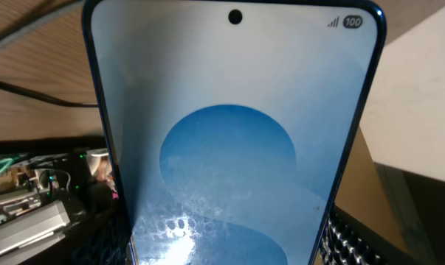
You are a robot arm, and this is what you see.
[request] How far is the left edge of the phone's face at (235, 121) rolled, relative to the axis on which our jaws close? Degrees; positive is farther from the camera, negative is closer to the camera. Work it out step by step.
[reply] Normal (right, down, forward): x=-0.03, y=0.41, z=-0.91
Line between the fingertips: x=1.00, y=0.01, z=-0.01
Result: 1
